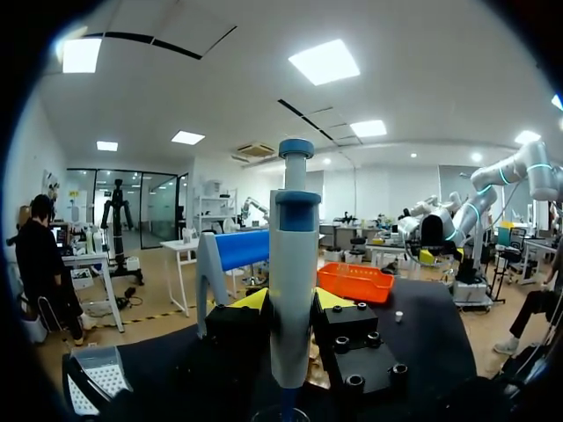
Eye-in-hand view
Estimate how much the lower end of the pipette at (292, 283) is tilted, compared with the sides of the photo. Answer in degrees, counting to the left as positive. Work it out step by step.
Ends: lower (286, 421); upper (297, 139)
Result: 2
